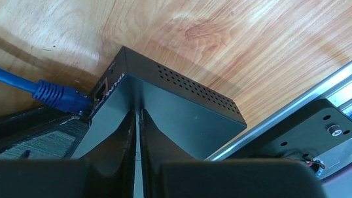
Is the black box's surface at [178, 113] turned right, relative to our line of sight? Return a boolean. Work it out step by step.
Normal (right, down, forward): [0.22, 0.69, -0.69]
Result: true
